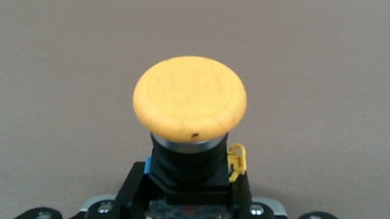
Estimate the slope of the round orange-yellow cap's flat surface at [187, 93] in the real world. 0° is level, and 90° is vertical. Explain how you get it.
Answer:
Normal (right, down, forward): (-0.01, -0.63, -0.77)
Up: (0.02, -0.65, -0.76)
Result: 2 degrees
